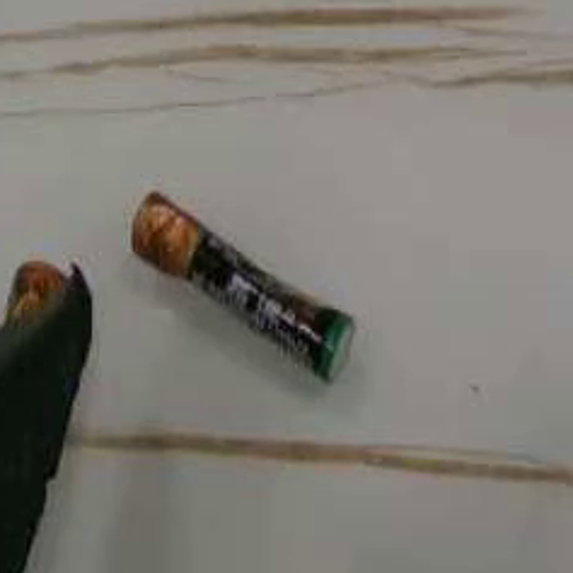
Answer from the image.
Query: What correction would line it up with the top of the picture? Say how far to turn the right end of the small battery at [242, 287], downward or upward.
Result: Turn it upward by 34°
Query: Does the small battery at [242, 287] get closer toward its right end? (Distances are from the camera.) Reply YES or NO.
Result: YES
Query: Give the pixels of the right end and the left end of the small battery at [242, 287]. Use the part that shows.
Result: [346, 357] and [135, 215]
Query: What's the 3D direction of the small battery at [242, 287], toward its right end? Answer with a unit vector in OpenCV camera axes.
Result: (0.84, 0.41, -0.36)
